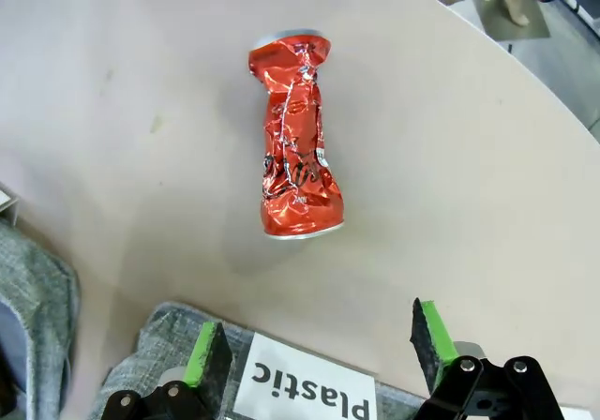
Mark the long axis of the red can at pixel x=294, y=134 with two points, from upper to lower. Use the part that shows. x=282, y=31 and x=305, y=238
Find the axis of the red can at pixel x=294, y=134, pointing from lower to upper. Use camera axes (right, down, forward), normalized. (-0.11, -0.99, -0.09)
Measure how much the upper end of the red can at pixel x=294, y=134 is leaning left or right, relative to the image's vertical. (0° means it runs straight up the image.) left by 6 degrees
